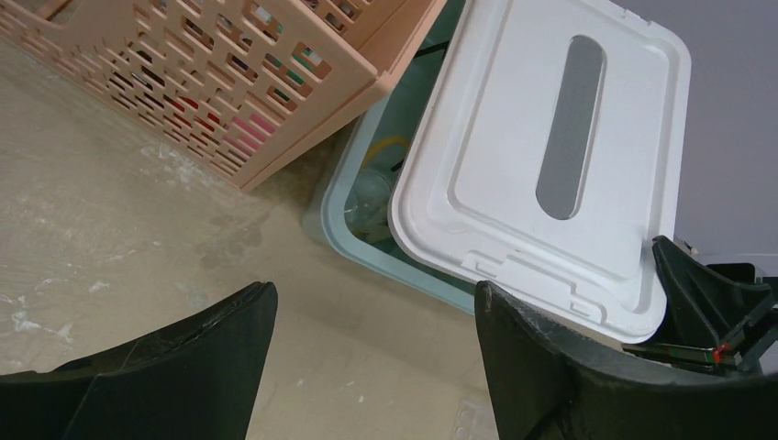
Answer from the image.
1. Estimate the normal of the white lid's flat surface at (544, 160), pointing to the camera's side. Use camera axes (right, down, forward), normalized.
[0.26, -0.19, -0.95]
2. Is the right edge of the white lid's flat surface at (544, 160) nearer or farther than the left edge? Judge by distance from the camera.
Farther.
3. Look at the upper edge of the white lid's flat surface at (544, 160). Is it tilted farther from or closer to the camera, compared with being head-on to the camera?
Farther.
